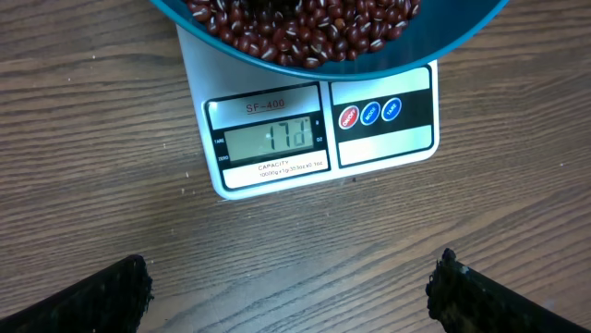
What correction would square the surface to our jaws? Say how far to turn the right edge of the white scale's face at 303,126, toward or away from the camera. Turn it 10 degrees toward the camera.
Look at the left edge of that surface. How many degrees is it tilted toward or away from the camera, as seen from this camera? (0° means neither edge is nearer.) 11 degrees toward.
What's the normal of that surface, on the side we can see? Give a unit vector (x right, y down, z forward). (0.17, 0.22, -0.96)
